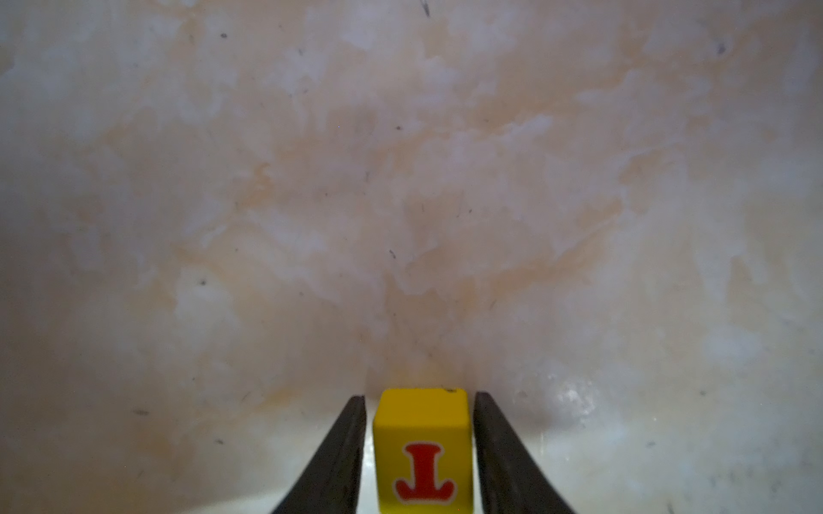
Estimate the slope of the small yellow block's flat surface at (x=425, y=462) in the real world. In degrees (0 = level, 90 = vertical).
7°.

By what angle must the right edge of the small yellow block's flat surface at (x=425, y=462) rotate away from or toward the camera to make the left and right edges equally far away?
0°.

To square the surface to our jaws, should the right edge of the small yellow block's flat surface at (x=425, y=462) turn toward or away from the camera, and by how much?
Turn it 2° away from the camera.

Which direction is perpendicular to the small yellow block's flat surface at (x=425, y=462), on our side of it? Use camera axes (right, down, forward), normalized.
[-0.04, 0.00, -1.00]

